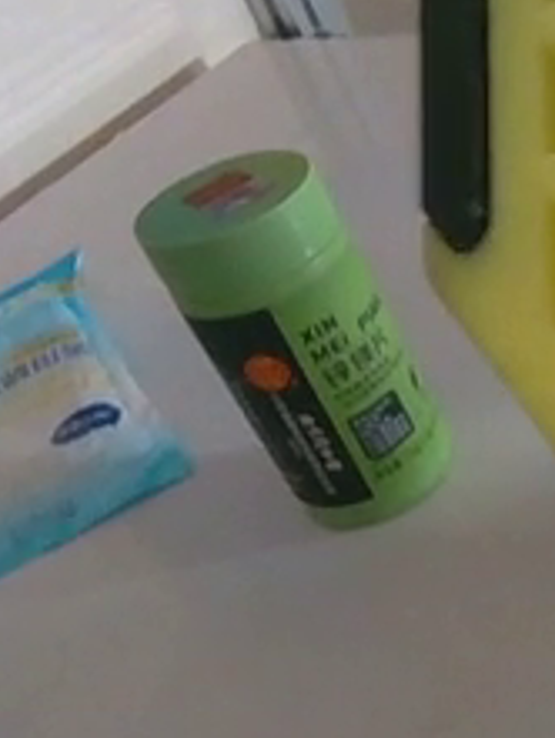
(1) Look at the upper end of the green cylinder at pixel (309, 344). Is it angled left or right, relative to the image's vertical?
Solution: left
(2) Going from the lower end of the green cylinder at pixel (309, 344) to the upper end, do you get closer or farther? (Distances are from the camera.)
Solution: closer
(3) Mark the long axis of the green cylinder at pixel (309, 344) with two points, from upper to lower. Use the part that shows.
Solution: (212, 167) and (401, 511)
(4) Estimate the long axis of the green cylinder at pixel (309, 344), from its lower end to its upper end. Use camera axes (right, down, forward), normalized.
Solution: (-0.41, -0.78, -0.46)
